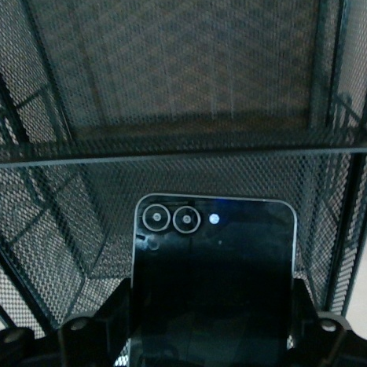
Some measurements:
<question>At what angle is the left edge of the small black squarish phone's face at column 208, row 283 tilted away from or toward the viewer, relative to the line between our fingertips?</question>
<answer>1° away from the viewer</answer>
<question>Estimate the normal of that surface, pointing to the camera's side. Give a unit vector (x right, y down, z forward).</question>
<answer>(-0.17, -0.01, -0.98)</answer>
